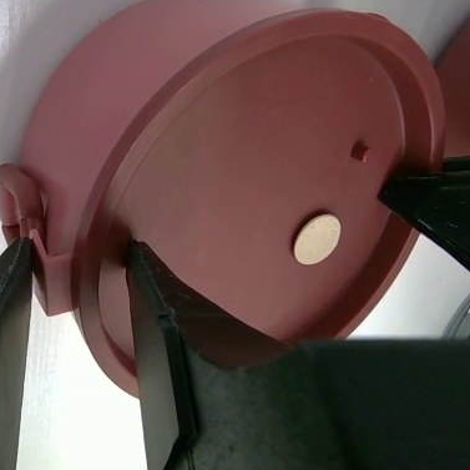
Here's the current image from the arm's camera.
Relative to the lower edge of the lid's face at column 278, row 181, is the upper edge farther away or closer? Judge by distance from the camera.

closer

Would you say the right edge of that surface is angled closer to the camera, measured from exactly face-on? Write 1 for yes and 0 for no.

0

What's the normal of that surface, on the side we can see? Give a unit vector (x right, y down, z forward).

(0.61, 0.46, -0.65)

